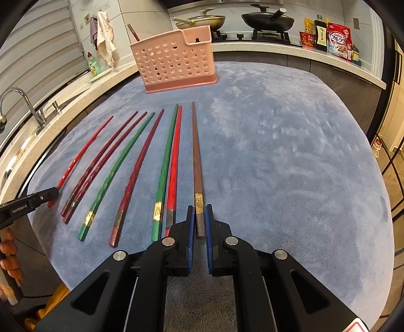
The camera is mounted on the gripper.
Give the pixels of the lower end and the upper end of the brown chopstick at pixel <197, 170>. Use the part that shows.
<201, 239> and <193, 102>
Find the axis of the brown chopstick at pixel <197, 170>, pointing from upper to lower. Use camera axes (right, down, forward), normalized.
[0.06, 0.71, -0.70]
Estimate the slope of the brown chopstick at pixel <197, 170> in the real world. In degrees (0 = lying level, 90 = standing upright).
3 degrees
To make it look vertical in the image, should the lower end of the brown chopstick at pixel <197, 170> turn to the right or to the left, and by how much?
Turn it left by 3 degrees
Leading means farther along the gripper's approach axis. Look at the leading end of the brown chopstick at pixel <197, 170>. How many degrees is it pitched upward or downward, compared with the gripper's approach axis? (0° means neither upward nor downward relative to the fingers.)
Up by 33 degrees
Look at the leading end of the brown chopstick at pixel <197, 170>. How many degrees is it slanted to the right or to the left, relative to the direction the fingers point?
Left by 4 degrees
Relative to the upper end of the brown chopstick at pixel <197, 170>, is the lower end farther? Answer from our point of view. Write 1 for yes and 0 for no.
0
